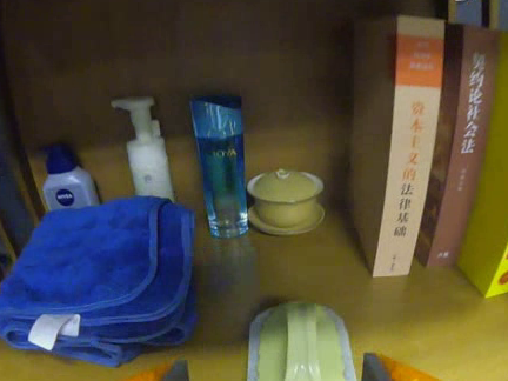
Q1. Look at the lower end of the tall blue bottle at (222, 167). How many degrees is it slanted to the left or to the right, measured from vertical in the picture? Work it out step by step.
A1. Ends: lower (230, 238); upper (214, 96)
Result: 6° right

